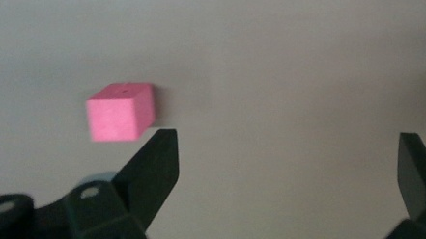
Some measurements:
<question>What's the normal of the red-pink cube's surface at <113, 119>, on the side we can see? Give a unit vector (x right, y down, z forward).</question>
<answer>(-0.24, 0.43, -0.87)</answer>
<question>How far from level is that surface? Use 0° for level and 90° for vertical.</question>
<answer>2 degrees</answer>
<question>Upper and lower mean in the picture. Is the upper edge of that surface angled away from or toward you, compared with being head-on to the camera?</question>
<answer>Toward me</answer>
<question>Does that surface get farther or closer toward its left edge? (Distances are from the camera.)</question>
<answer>Farther</answer>
